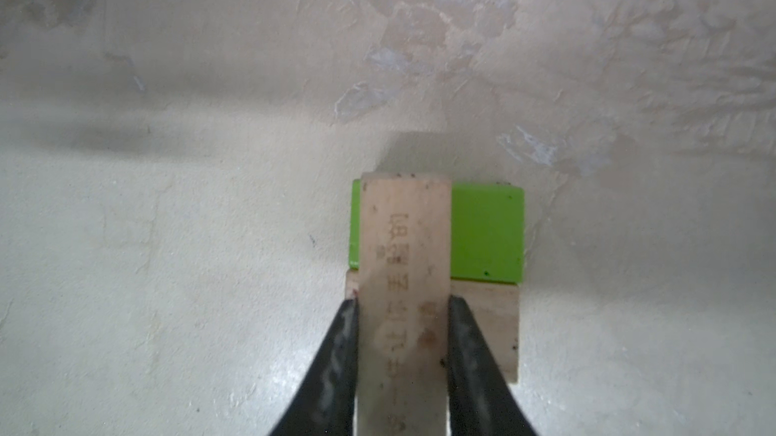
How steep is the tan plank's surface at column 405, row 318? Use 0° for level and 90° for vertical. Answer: 10 deg
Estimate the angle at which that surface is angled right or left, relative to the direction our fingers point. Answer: Right by 1 deg
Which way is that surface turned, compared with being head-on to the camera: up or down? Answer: Down
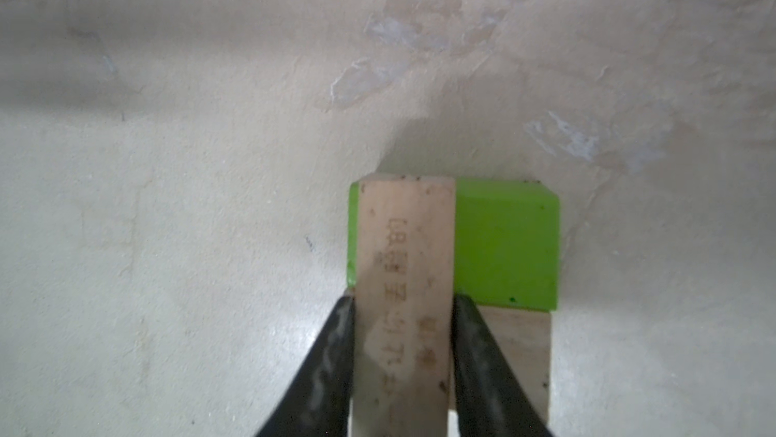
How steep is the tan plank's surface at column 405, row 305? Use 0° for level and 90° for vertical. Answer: 2 deg
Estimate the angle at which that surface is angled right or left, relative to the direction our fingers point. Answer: Left by 10 deg
